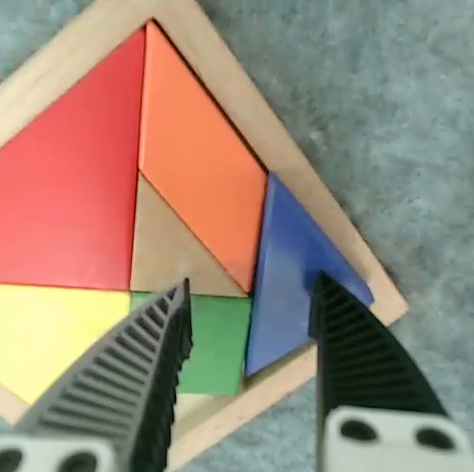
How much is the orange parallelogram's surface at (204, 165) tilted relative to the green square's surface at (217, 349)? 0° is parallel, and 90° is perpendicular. 3 degrees
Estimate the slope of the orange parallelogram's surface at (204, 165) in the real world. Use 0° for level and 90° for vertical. 3 degrees
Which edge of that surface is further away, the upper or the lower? lower
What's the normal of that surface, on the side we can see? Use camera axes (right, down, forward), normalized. (0.08, 0.38, -0.92)
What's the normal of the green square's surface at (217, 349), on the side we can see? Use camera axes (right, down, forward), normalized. (0.02, 0.37, -0.93)
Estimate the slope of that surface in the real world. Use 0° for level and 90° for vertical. 1 degree
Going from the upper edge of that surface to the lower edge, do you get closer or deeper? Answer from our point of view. deeper
